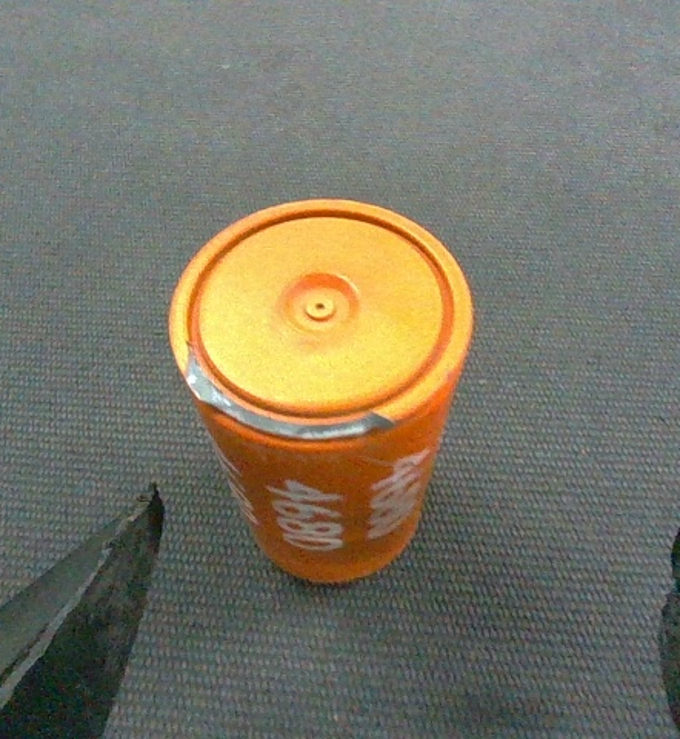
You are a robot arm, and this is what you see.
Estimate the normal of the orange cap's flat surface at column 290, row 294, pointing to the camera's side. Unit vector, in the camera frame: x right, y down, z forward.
x=0.04, y=-0.55, z=-0.83
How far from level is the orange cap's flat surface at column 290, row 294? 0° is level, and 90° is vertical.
3 deg.
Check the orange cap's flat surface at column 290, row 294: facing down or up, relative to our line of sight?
Up.
